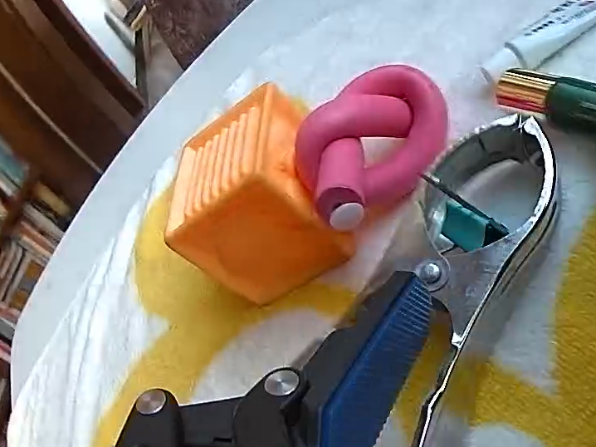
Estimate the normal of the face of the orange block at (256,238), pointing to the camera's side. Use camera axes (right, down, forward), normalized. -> (-0.03, 0.72, -0.69)
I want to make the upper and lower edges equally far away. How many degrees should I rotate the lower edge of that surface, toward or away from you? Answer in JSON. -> {"turn": "toward", "degrees": 48}
